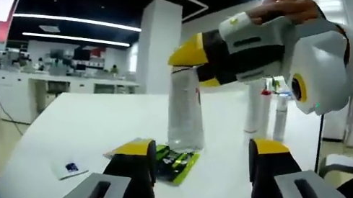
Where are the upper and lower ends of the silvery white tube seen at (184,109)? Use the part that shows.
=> (183,67) and (187,151)
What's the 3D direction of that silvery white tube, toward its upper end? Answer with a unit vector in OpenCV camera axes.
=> (-0.01, -0.92, 0.39)
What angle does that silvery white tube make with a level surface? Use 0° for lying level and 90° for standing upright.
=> 58°
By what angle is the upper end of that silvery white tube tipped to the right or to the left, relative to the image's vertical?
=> 3° left
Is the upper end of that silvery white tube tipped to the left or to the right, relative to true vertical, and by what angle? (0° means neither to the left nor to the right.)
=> 5° left
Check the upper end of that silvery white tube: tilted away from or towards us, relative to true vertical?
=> Away
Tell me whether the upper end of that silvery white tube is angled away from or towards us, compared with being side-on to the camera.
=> Away
